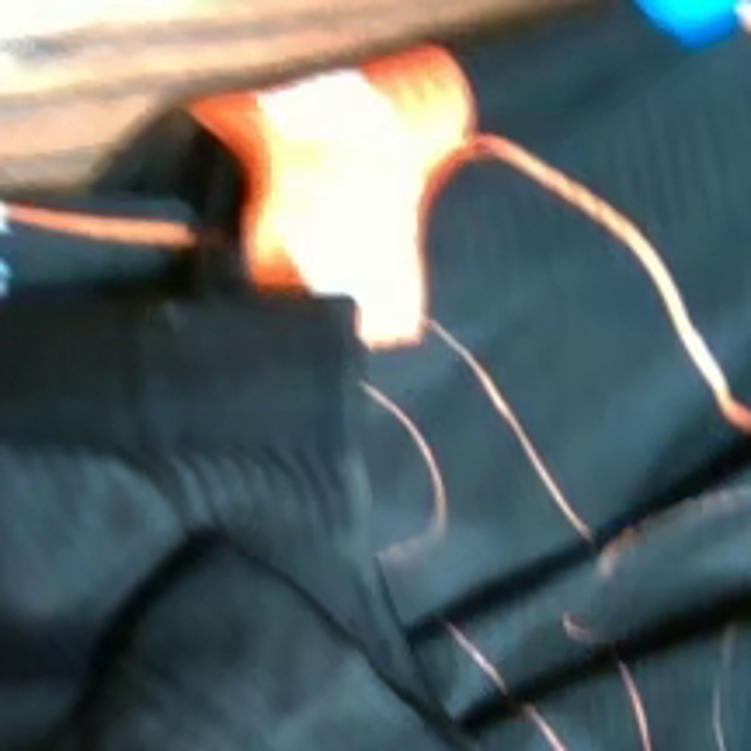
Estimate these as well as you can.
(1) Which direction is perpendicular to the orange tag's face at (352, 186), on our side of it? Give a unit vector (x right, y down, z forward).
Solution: (0.62, 0.16, -0.77)
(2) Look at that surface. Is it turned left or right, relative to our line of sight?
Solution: right
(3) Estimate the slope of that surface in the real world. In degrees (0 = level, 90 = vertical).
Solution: 16 deg
